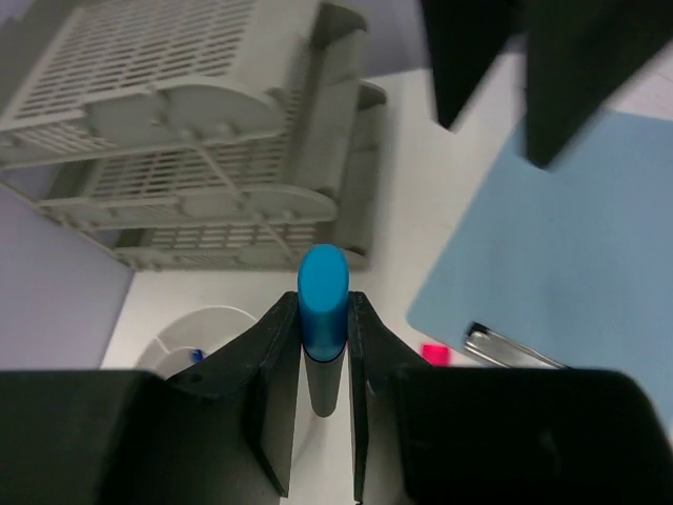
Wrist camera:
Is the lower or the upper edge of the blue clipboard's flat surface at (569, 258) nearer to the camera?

The lower edge.

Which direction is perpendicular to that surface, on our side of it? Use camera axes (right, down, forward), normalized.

x=-0.31, y=-0.47, z=-0.83

